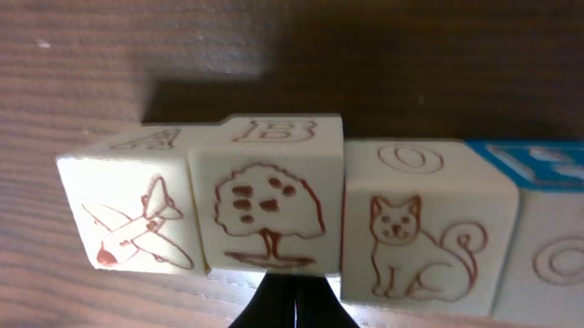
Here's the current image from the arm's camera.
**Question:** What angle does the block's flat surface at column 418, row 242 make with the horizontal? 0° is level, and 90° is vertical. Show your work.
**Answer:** Normal (right, down, forward): x=-0.13, y=0.35, z=-0.93
Up: x=-0.14, y=0.35, z=-0.93
Result: 1 deg.

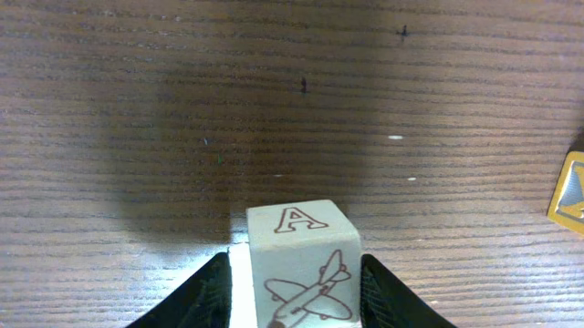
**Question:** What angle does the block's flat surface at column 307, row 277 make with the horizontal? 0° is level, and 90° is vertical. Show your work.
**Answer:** Normal (right, down, forward): x=0.17, y=0.14, z=-0.98
Up: x=0.15, y=0.21, z=-0.97
Result: 4 deg.

